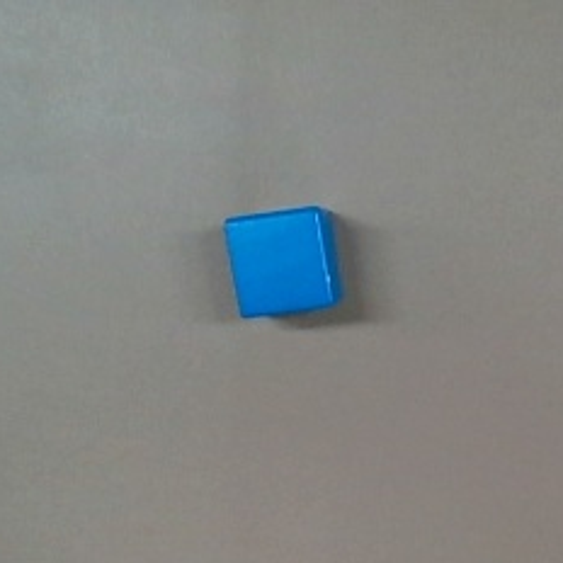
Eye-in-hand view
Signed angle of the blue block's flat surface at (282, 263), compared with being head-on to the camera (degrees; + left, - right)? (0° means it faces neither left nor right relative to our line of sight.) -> 12
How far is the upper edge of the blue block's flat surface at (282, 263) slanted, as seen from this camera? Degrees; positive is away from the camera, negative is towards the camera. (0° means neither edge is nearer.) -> -4
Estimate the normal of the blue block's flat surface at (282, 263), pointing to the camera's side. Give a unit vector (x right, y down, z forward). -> (-0.21, 0.08, -0.97)
